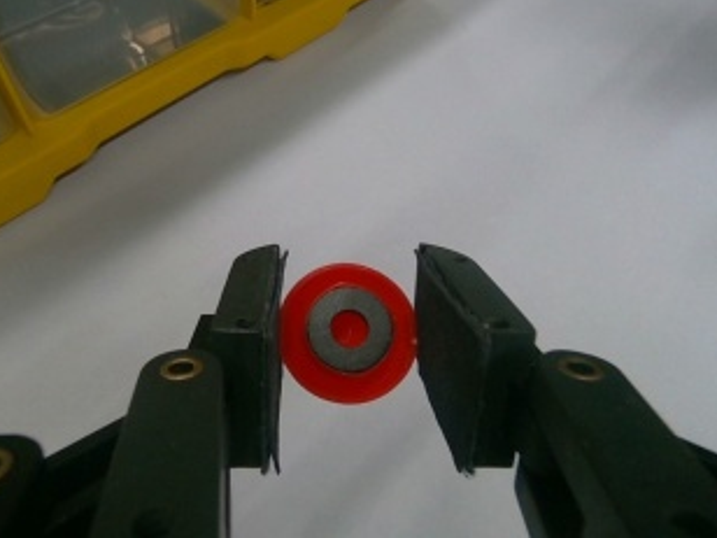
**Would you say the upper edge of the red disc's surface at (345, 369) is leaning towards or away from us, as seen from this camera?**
Towards us

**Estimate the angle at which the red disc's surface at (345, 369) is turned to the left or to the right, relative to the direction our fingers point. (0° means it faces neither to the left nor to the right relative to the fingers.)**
5° to the left

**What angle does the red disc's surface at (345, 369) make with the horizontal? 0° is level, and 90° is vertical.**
37°

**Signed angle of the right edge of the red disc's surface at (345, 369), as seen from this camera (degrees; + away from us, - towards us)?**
0

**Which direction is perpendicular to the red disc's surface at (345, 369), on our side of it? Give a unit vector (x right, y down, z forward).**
x=0.03, y=0.09, z=-1.00

